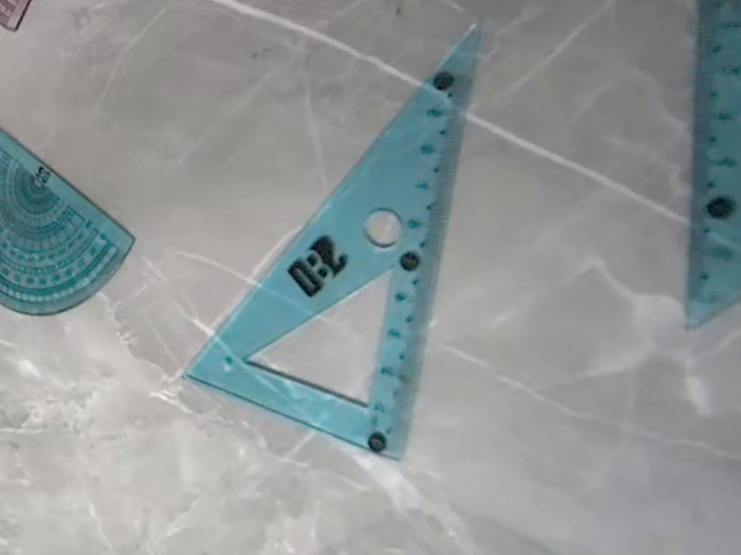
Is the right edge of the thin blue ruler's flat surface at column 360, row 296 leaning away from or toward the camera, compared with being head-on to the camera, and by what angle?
Toward by 16°.

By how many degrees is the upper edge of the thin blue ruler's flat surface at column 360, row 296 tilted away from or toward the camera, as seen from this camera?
Away by 2°.

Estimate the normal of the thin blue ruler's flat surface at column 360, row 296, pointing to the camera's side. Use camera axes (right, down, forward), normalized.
x=-0.26, y=-0.05, z=-0.96

